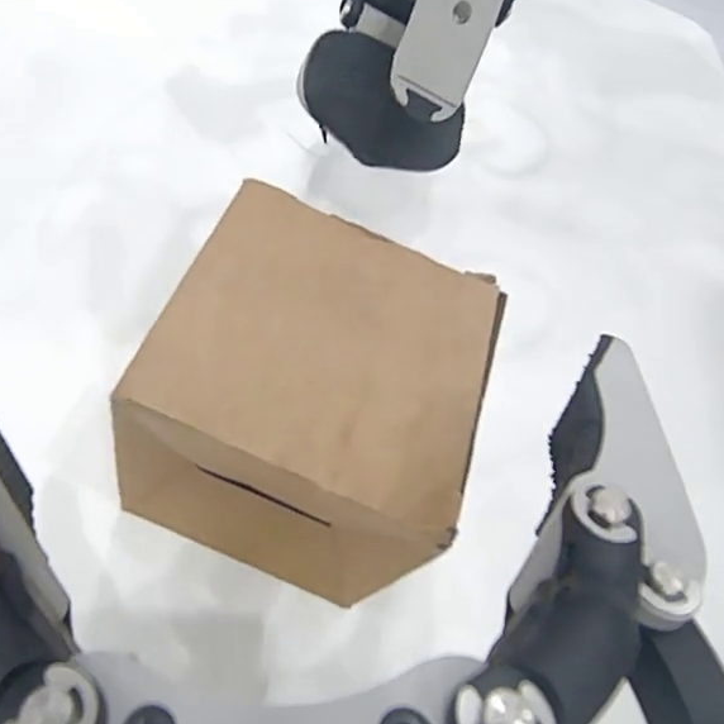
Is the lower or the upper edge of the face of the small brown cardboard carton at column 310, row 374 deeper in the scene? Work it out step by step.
Normal (right, down, forward): [0.28, -0.46, -0.84]
Result: the upper edge
